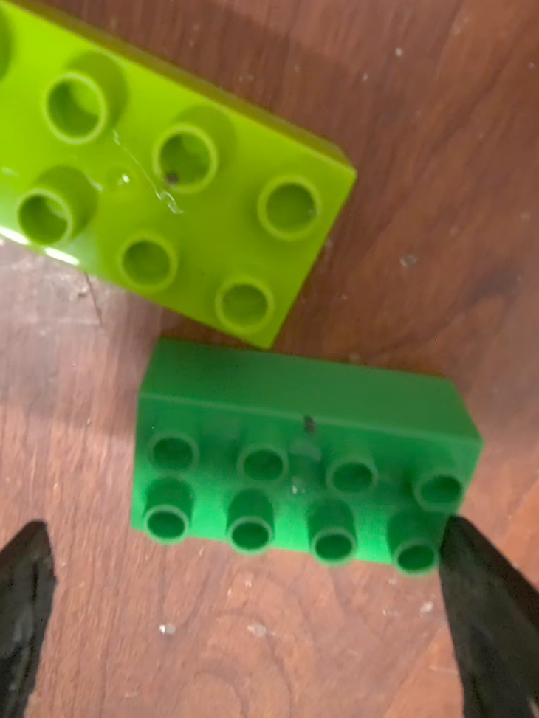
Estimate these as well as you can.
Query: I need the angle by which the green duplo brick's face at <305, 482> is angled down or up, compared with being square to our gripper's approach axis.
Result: Up by 6 degrees
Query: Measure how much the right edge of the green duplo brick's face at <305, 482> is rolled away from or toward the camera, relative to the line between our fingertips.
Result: Toward by 1 degree
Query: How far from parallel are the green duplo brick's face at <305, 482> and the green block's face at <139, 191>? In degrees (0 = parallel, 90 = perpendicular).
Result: 1 degree
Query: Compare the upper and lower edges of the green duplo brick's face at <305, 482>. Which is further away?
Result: Lower
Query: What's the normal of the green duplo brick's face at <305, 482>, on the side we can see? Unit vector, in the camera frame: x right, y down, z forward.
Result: (0.01, 0.51, -0.86)
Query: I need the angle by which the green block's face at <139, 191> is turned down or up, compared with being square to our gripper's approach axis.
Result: Up by 5 degrees
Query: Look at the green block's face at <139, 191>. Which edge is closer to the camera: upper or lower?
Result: Upper
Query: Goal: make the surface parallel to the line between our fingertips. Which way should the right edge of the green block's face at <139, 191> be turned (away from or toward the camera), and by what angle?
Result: Turn it away from the camera by 1 degree
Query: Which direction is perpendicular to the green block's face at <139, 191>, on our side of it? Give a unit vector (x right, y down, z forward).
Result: (0.01, 0.53, -0.85)
